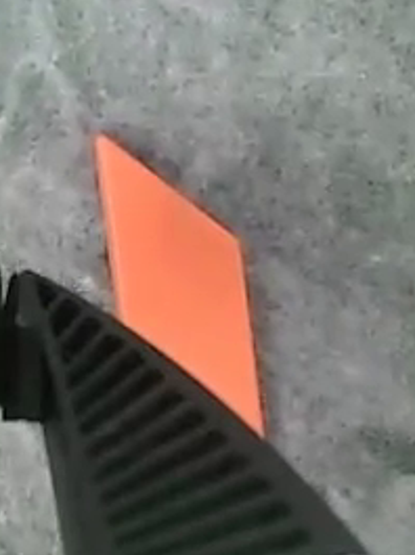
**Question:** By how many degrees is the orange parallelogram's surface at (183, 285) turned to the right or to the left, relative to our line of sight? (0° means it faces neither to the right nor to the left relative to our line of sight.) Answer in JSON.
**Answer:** {"direction": "right", "degrees": 13}

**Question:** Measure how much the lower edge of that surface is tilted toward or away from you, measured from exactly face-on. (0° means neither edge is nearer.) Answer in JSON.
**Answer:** {"direction": "away", "degrees": 7}

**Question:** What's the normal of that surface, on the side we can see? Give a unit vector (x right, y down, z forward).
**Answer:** x=0.24, y=0.11, z=-0.96

